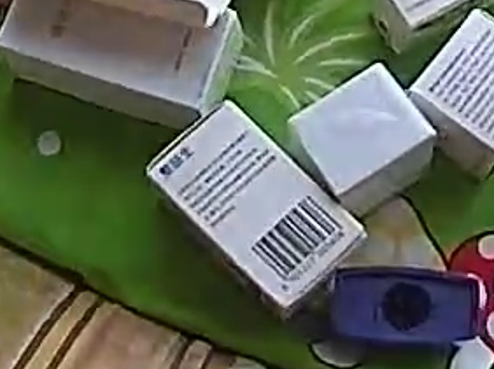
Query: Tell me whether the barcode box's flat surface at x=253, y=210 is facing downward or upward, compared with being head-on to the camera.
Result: upward
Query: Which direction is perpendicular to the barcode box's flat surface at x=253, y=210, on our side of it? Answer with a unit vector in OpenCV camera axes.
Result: x=-0.05, y=-0.25, z=-0.97
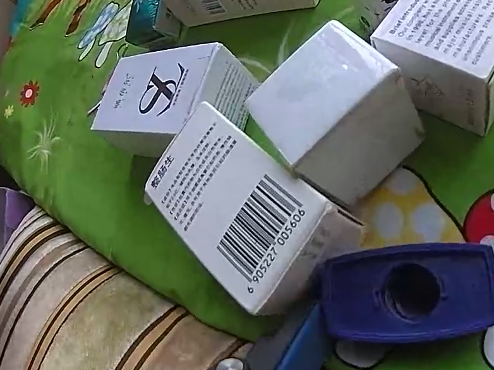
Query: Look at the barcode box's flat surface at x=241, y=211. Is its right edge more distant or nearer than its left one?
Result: nearer
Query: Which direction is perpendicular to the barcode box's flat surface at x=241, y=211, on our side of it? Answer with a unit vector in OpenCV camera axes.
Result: x=-0.54, y=-0.29, z=-0.79
